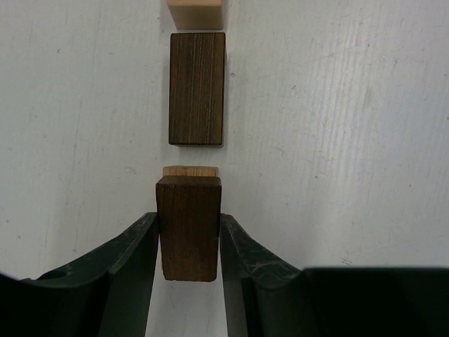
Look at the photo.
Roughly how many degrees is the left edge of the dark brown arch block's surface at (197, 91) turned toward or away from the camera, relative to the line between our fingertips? 4 degrees away from the camera.
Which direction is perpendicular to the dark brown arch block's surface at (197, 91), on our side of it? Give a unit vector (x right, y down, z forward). x=-0.01, y=0.02, z=-1.00
